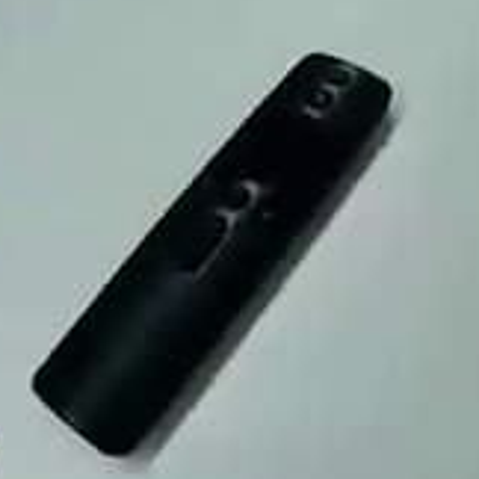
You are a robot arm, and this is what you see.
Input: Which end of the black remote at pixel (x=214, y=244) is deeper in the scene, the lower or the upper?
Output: Upper.
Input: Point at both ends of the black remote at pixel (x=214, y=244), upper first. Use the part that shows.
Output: (x=368, y=68) and (x=63, y=420)
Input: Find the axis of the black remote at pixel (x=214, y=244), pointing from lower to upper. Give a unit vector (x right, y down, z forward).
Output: [0.63, -0.73, 0.26]
